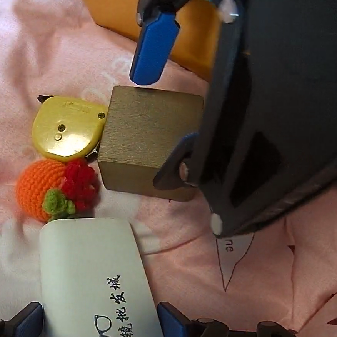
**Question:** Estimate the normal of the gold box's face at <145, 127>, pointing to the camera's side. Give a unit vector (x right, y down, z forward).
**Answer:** x=0.10, y=-0.42, z=-0.90

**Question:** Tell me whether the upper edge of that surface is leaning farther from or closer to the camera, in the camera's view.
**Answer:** farther

